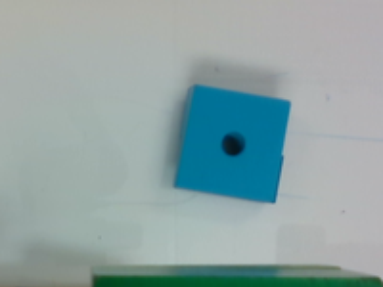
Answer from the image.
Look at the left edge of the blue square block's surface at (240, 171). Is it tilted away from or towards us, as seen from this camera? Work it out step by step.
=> Normal (right, down, forward): x=0.22, y=-0.08, z=-0.97
Result: Towards us.
